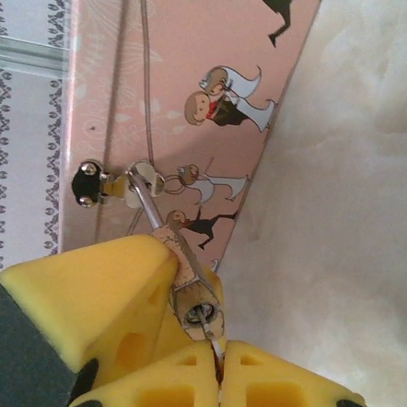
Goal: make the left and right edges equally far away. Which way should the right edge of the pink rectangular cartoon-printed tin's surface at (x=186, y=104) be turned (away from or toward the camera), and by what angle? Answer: turn it 16 deg toward the camera
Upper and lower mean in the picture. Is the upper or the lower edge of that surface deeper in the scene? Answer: lower
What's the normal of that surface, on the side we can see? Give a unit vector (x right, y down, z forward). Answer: x=0.30, y=0.58, z=-0.76
